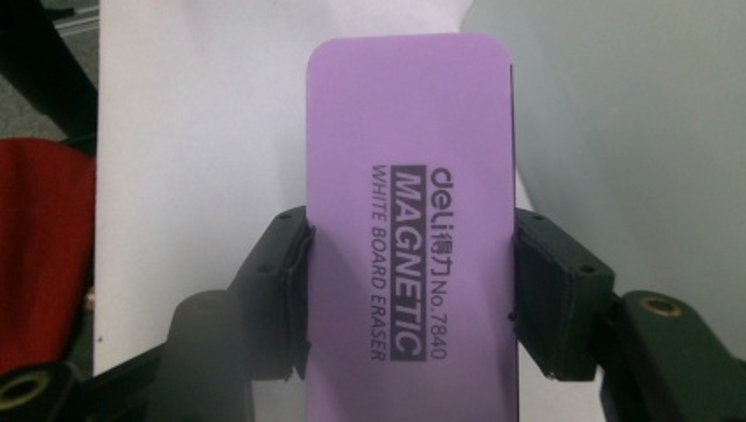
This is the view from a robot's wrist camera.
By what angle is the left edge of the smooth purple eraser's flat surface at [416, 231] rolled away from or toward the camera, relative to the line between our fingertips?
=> Away from the camera by 5°.
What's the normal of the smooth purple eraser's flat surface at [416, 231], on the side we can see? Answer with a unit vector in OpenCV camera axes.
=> x=-0.09, y=-0.03, z=-1.00
